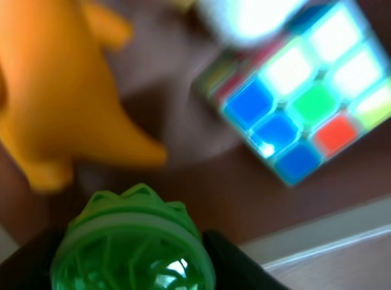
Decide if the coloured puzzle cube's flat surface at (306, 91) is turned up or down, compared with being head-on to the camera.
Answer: Down
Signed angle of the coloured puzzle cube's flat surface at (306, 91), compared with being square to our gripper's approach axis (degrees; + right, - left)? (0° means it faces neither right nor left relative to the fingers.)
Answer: -2
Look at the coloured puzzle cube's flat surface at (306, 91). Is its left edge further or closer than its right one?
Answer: Closer
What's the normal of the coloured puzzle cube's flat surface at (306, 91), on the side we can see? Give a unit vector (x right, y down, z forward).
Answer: x=0.17, y=0.36, z=-0.92
